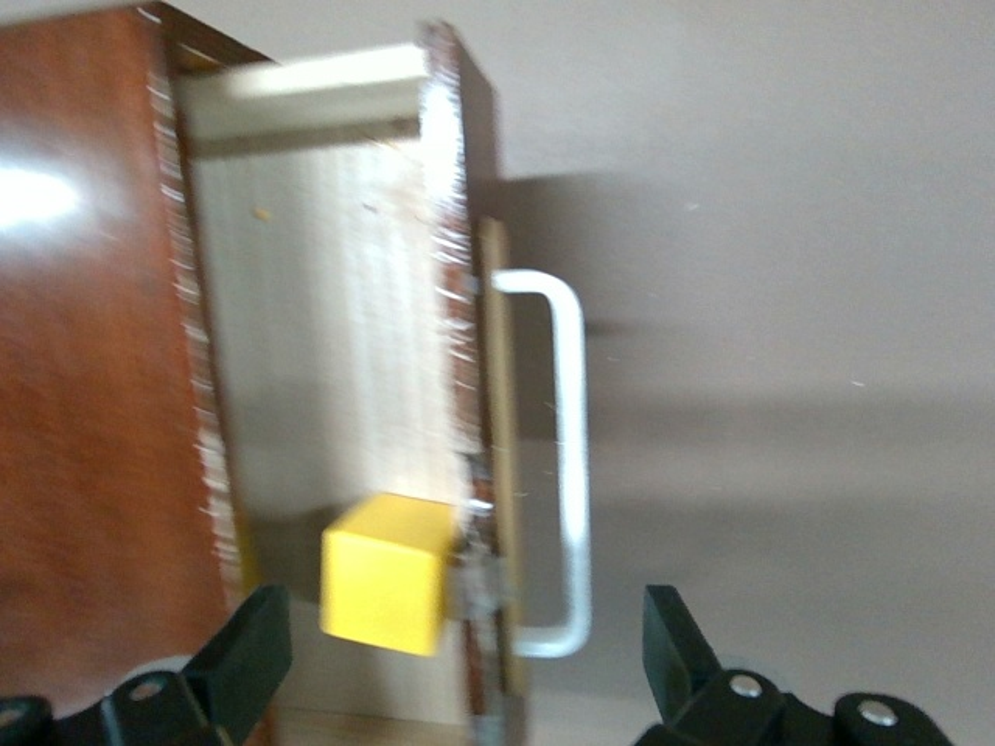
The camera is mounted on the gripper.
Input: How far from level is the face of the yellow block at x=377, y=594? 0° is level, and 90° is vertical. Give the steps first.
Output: Normal (right, down, forward): [-0.22, 0.15, -0.97]
Up: [-0.24, 0.19, -0.95]
Result: 3 degrees.
